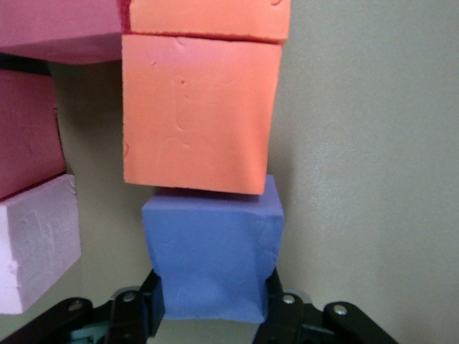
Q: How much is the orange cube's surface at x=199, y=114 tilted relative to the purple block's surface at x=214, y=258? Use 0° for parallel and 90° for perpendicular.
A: 5°.
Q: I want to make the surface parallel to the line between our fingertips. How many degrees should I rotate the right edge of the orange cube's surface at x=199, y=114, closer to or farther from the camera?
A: Turn it farther from the camera by 2°.
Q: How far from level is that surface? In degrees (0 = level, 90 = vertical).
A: 2°.
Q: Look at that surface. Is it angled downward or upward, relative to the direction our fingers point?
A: Down.
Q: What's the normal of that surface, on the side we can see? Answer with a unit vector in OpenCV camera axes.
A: [-0.06, 0.23, -0.97]
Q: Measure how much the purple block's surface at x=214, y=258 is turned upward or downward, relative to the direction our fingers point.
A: Down by 14°.
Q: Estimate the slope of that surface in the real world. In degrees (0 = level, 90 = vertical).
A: 5°.
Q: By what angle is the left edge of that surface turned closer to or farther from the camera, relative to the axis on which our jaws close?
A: Farther by 2°.
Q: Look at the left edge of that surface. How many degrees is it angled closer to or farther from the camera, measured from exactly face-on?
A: Farther by 6°.
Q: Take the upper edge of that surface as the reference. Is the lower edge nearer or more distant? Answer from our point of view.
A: More distant.
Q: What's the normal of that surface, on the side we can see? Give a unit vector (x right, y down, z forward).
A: [-0.04, 0.31, -0.95]
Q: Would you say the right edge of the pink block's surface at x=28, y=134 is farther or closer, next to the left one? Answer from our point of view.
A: Farther.
